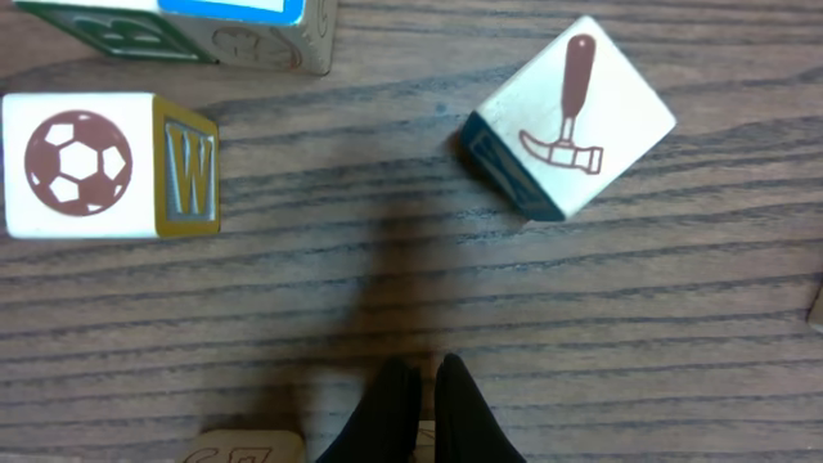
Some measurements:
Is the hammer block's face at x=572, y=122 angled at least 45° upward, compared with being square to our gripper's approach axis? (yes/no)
no
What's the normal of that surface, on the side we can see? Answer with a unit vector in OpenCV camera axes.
x=0.01, y=0.04, z=-1.00
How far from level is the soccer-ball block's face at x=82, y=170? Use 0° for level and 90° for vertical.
1°
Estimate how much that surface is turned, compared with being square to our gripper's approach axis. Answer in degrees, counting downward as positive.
-24
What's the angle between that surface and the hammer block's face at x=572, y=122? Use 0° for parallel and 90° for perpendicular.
0°
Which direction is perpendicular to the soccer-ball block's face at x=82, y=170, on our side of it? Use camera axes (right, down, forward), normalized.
x=0.01, y=0.04, z=-1.00
